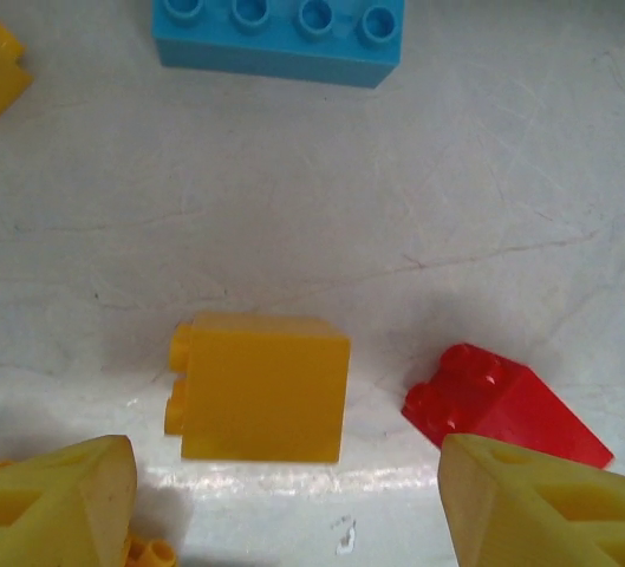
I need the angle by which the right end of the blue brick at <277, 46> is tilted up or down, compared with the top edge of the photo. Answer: 3° down.
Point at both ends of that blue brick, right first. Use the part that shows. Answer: <400, 52> and <153, 40>
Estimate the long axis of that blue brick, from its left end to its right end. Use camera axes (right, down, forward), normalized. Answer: (0.99, 0.01, 0.14)
